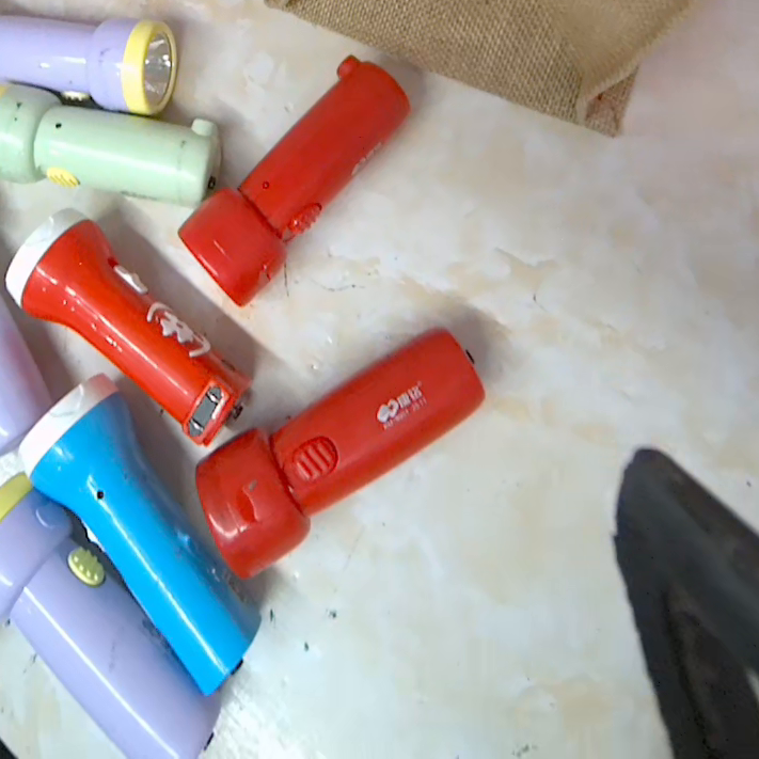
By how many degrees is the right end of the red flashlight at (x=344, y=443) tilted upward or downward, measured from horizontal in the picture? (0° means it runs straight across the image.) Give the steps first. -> Ends: right (x=470, y=358); left (x=211, y=532)
Result: Up by 34°
